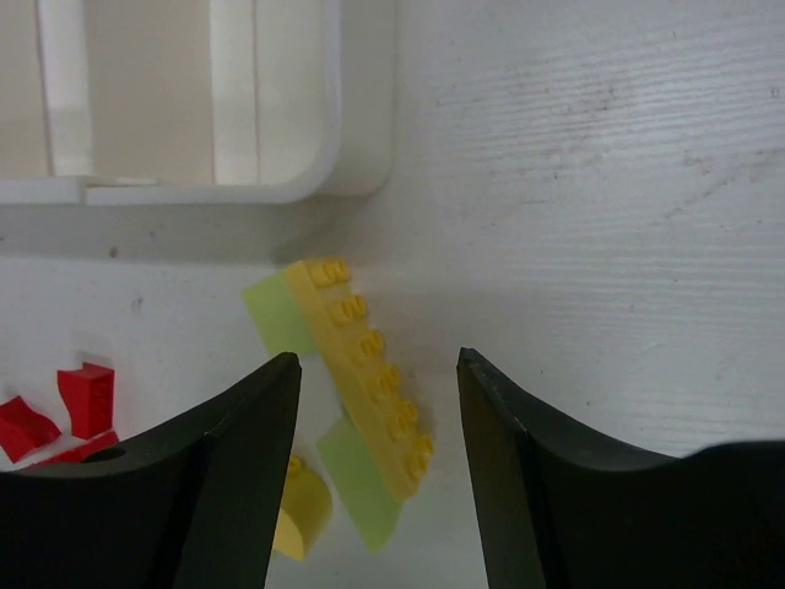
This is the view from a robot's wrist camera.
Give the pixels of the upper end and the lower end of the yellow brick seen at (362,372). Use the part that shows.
(307,258) and (420,491)
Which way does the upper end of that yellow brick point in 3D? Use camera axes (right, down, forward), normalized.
x=-0.43, y=-0.90, z=-0.01
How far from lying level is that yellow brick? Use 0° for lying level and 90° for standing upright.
0 deg
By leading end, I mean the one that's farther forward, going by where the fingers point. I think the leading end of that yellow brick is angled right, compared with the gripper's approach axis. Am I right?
no
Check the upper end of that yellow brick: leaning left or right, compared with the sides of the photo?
left
